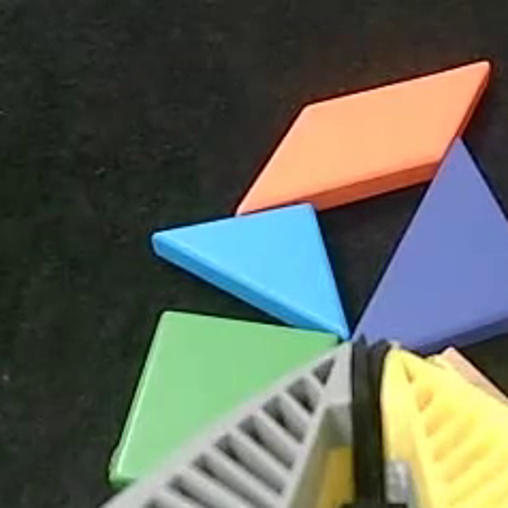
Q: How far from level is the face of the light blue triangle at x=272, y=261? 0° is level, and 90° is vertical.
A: 2°.
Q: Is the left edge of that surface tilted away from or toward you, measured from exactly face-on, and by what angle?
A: 4° away.
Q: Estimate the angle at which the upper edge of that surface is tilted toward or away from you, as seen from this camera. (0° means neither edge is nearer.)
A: 31° away.
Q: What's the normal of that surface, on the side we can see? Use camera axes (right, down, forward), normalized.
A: [-0.08, -0.53, -0.85]
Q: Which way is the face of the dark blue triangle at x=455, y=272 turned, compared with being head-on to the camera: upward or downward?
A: Up.
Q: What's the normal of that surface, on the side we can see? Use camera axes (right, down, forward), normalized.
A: [-0.05, -0.52, -0.85]
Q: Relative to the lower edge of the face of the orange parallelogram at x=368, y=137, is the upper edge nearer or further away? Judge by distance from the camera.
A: Further away.
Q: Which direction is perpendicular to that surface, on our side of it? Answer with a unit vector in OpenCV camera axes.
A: [-0.09, -0.59, -0.80]
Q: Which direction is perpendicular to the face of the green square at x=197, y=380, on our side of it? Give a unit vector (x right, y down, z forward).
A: [-0.06, -0.55, -0.83]
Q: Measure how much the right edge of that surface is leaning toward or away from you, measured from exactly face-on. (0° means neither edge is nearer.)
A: 7° toward.
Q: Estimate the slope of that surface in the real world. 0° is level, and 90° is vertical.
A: 1°.
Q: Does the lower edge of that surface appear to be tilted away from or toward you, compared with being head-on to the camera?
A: Toward.
